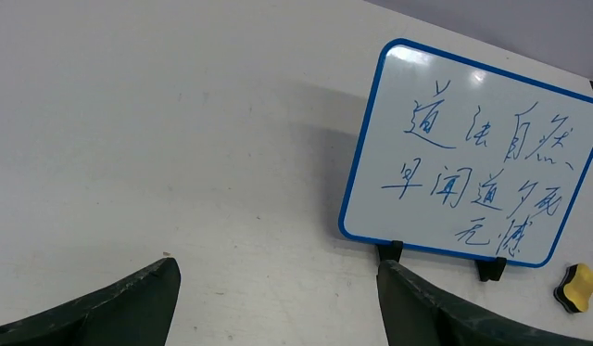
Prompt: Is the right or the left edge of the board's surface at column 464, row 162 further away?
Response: Right.

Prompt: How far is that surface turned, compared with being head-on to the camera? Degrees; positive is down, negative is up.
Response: 9

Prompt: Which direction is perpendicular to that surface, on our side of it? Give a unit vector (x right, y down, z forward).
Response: x=0.21, y=0.13, z=-0.97

